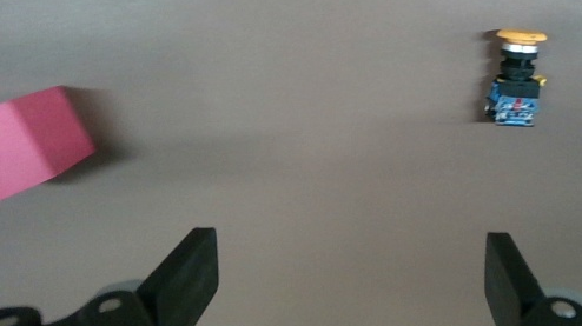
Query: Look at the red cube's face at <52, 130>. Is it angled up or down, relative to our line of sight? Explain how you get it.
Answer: Normal (right, down, forward): [0.91, -0.39, -0.17]
Result: up
